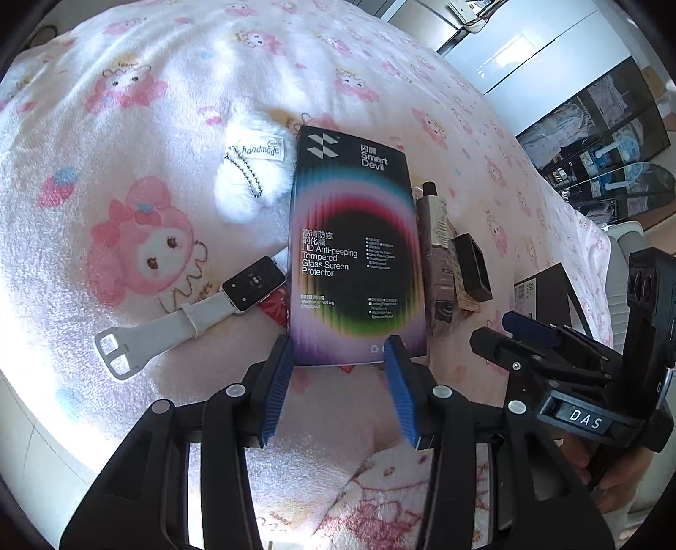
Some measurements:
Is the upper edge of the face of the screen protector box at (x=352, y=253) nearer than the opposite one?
no

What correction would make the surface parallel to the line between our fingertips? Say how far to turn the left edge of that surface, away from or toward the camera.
turn it 21° away from the camera

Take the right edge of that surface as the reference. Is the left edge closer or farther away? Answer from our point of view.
closer

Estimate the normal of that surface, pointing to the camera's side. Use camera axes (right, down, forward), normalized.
x=0.37, y=-0.22, z=-0.90

